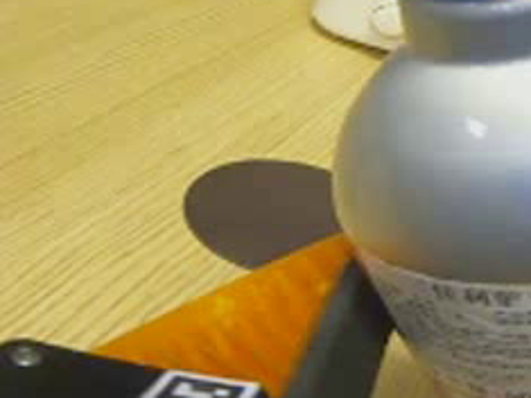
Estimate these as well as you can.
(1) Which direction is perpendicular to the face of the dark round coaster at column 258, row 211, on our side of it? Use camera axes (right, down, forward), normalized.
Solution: (0.14, -0.71, -0.69)
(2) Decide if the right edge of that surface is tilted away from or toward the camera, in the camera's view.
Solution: away
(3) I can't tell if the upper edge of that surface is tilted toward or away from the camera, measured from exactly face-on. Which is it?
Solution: away
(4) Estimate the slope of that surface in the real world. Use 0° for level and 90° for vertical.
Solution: 1°
